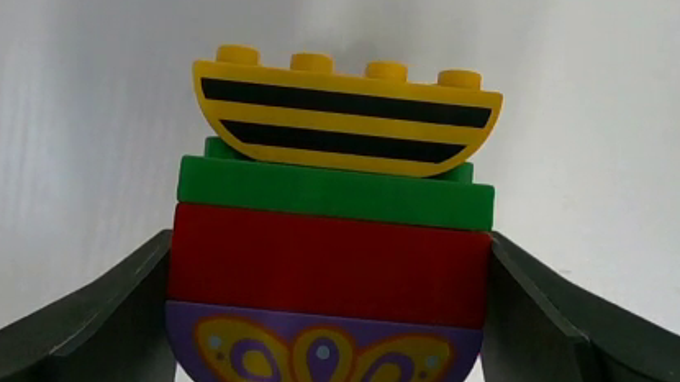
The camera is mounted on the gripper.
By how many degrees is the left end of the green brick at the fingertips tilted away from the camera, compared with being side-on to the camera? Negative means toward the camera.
-3
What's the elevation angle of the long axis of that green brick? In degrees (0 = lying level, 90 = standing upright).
4°
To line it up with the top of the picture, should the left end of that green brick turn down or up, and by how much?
turn it 7° down
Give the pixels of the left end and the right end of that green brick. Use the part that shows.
(180,174) and (492,211)
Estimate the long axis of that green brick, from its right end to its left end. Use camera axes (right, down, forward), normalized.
(-0.99, -0.12, -0.06)
